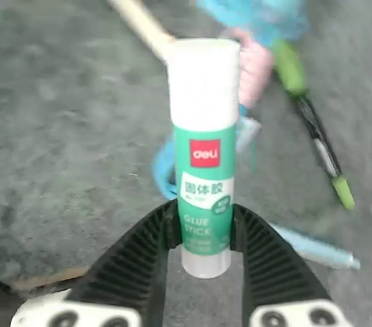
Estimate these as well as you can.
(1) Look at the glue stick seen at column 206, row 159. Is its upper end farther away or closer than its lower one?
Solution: Closer
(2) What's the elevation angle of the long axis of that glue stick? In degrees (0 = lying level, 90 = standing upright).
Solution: 18 deg
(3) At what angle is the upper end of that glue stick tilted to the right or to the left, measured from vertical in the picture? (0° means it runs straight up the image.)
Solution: 0 deg
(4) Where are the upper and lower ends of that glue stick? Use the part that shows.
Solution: column 205, row 38 and column 206, row 278
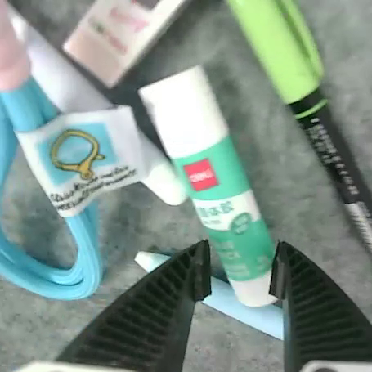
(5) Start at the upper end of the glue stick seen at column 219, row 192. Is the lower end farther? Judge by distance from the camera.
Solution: Yes
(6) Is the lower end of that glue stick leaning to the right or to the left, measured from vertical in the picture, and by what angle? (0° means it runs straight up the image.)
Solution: 23 deg to the right
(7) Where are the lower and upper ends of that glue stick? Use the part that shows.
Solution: column 267, row 304 and column 169, row 77
